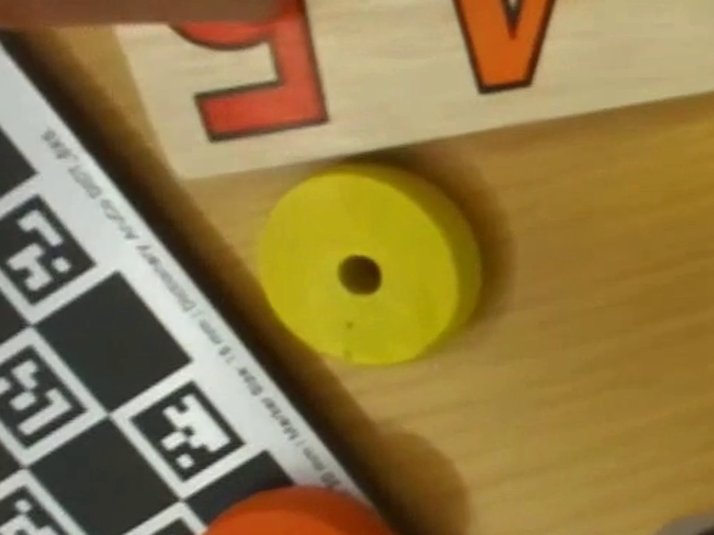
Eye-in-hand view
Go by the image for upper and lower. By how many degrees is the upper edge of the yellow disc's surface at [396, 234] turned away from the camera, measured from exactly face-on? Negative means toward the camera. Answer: -16
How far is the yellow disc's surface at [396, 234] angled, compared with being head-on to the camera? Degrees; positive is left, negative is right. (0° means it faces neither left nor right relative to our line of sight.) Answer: 28
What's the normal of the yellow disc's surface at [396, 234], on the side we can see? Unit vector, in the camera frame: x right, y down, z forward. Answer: (-0.48, 0.27, -0.84)
